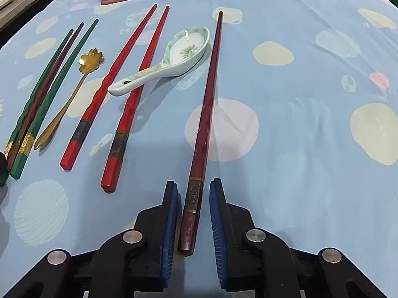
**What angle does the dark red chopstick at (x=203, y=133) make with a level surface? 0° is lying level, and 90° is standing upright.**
0°.

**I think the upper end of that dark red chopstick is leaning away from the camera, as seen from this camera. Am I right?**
Yes.

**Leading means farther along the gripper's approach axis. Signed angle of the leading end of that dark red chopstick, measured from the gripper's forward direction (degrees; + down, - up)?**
-36

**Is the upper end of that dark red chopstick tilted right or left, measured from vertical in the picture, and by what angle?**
Right by 9°.

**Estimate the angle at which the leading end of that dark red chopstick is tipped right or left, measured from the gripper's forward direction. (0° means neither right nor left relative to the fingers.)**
Right by 10°.

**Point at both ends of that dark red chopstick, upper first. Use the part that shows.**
(x=221, y=11) and (x=184, y=255)

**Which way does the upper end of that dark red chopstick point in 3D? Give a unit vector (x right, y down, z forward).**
[0.13, -0.82, 0.55]

